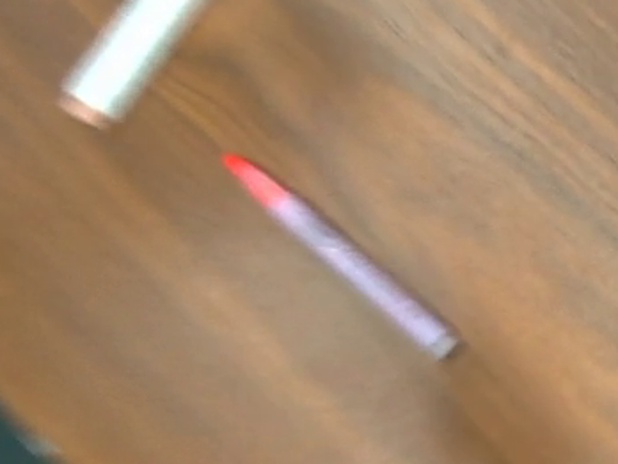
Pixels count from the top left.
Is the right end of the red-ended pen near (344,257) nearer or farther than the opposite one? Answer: Nearer
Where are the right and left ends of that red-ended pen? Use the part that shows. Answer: (454,351) and (223,154)
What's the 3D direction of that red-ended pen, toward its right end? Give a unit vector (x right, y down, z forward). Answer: [0.72, 0.61, -0.32]
